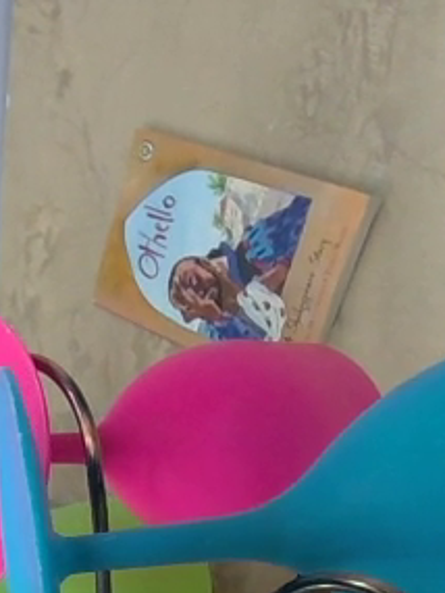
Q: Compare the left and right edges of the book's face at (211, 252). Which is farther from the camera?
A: the left edge
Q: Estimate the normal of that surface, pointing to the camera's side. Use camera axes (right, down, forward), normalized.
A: (-0.59, -0.07, -0.80)
